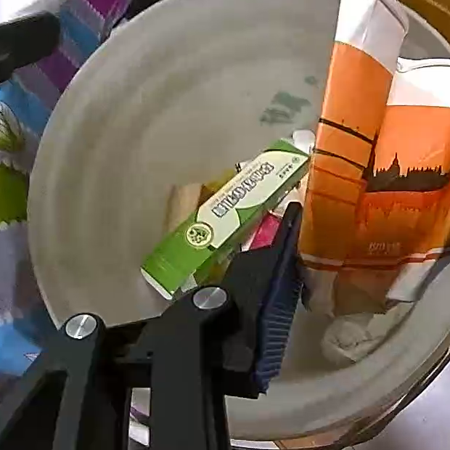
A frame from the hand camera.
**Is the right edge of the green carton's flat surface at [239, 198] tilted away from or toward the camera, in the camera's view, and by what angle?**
toward by 3 degrees

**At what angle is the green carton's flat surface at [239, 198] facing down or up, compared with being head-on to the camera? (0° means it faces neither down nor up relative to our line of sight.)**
up by 32 degrees

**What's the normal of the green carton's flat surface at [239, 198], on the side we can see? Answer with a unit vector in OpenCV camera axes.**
(-0.08, -0.48, -0.87)

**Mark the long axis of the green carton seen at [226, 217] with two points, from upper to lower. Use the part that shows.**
[299, 144] and [154, 290]

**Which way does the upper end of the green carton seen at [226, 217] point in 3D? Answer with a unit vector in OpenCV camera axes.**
(0.68, -0.68, 0.29)

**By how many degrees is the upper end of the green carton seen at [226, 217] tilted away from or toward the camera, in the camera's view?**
away by 19 degrees

